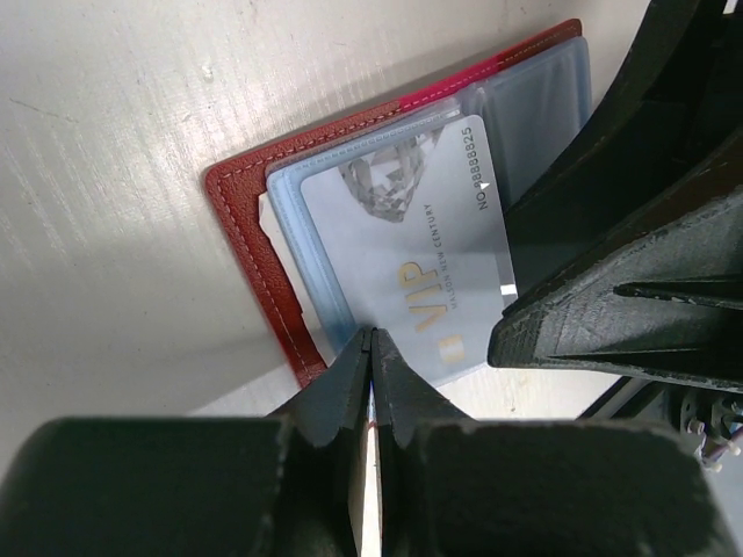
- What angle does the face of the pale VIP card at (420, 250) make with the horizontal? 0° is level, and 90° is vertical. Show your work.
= Normal (right, down, forward): (0.30, 0.28, -0.91)
Up: (0.57, 0.20, -0.80)
Result: 18°.
